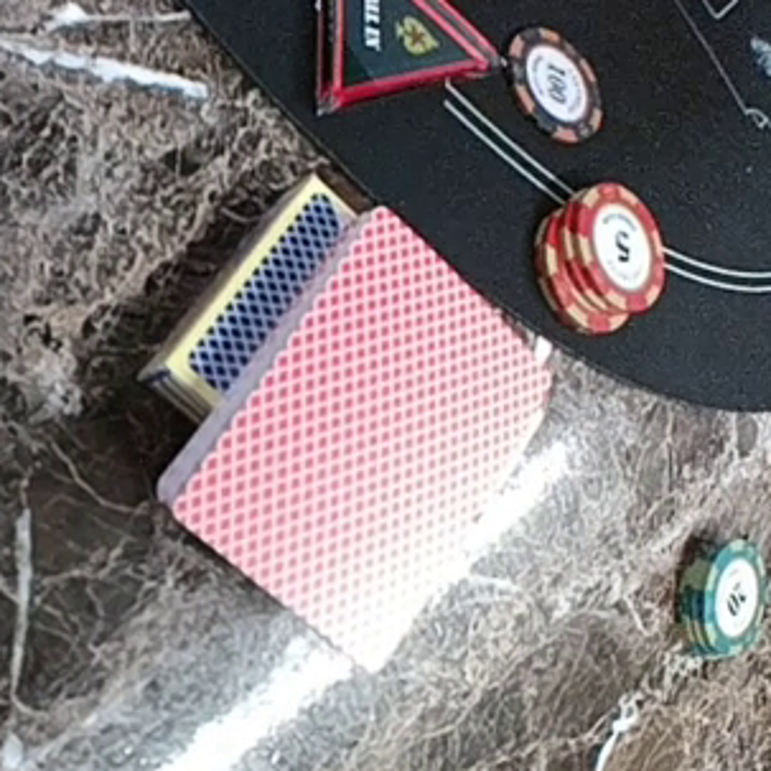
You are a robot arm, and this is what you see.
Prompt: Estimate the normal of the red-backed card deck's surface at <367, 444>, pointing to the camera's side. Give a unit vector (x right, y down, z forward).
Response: [0.51, -0.10, -0.86]

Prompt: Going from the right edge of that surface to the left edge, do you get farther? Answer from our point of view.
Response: No.

